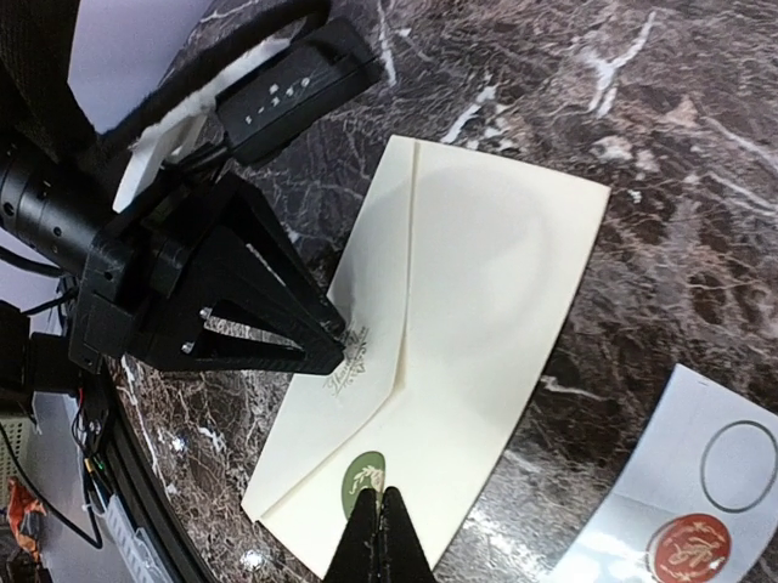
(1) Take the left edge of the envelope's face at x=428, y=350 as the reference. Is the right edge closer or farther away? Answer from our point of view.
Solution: Closer.
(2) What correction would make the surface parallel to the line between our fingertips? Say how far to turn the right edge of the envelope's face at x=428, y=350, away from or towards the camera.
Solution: Turn it away from the camera by 31°.
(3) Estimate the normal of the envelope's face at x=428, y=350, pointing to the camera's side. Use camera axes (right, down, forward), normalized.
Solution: (-0.50, -0.18, -0.85)
